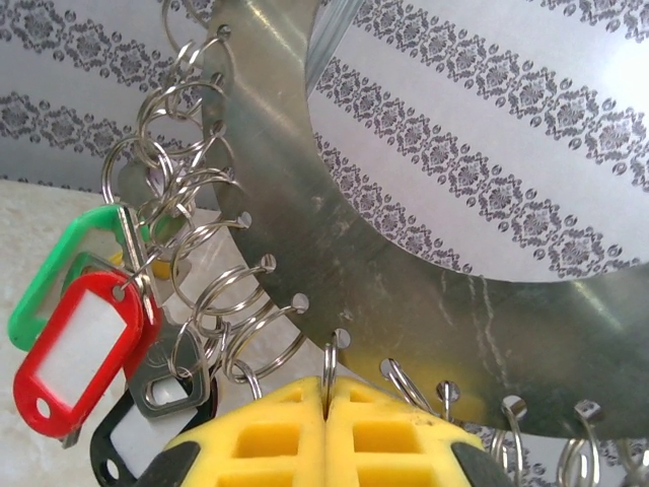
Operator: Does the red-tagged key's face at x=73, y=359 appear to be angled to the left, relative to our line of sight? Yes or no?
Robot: Yes.
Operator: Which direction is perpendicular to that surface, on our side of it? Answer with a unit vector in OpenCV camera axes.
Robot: x=-0.17, y=0.00, z=-0.99
